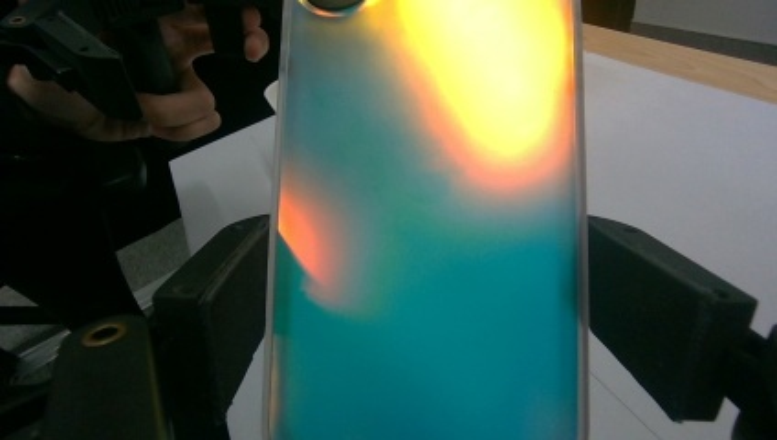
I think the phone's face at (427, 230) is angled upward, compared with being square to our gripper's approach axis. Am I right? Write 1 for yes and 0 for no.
1
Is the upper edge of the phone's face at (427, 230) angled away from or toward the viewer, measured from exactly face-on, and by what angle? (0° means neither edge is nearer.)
Away by 4 degrees.
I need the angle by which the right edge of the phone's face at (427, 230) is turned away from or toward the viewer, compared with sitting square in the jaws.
Toward by 5 degrees.
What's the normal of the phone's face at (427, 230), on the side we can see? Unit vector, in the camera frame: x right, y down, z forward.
(-0.08, -0.09, -0.99)
